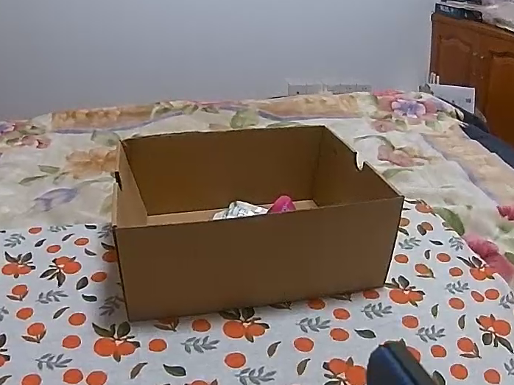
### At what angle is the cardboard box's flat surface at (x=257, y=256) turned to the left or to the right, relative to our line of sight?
Right by 18 degrees

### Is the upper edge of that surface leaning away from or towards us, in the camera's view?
Towards

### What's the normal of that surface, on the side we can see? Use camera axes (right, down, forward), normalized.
(0.26, 0.47, -0.84)

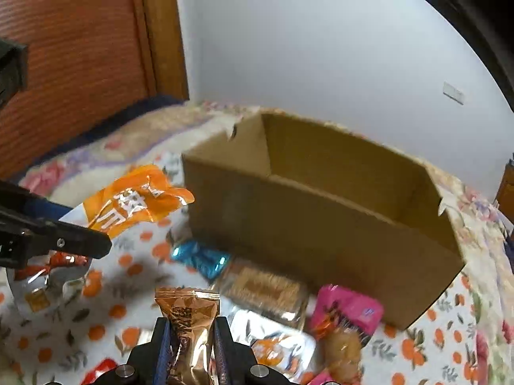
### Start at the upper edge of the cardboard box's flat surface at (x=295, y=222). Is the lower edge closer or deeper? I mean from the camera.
Deeper

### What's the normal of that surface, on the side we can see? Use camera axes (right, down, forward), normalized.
(-0.38, 0.49, -0.79)

